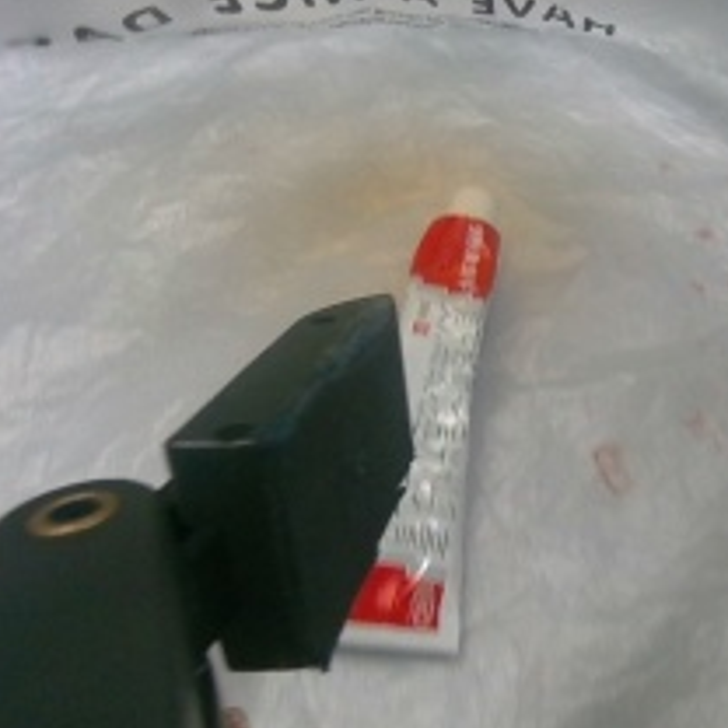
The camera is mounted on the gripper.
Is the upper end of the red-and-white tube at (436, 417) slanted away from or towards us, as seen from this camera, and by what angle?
35° away.
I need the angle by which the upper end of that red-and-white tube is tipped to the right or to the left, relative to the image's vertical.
5° right.
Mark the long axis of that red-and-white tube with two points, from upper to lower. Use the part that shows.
(458, 187) and (415, 654)
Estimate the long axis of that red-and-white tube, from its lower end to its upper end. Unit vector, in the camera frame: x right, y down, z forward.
[0.13, -0.81, 0.57]
